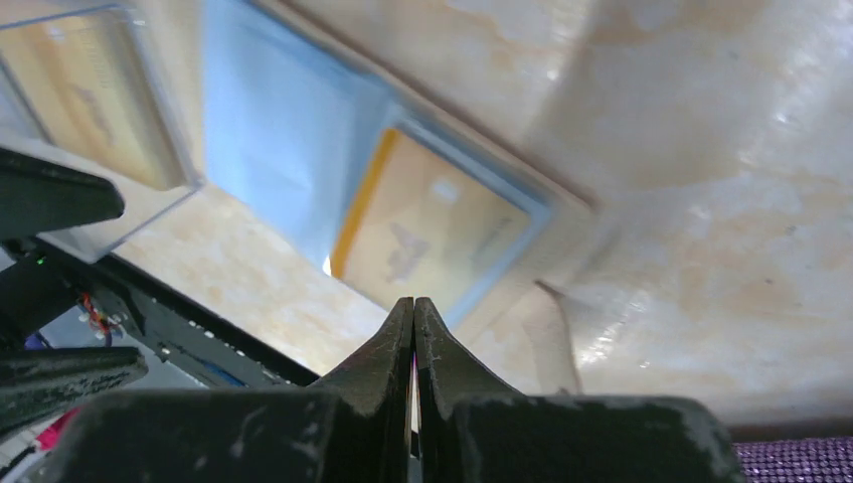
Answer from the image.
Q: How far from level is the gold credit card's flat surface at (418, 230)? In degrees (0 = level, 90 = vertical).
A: 4°
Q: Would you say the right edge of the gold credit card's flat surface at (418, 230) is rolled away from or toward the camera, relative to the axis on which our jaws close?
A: toward
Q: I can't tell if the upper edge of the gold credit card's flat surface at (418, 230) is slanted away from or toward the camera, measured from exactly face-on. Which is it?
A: toward
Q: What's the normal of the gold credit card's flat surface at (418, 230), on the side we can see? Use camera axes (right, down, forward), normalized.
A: [-0.39, 0.57, -0.72]
